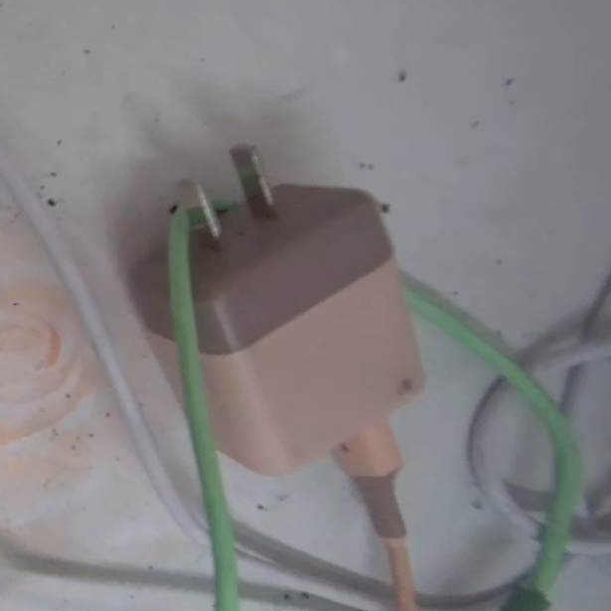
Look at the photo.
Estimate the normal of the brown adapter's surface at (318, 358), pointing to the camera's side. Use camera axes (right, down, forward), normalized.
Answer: (0.69, 0.23, -0.69)
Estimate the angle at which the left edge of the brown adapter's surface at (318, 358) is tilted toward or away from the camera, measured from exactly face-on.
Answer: 46° toward
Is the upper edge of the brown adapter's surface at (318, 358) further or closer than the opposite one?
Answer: Closer
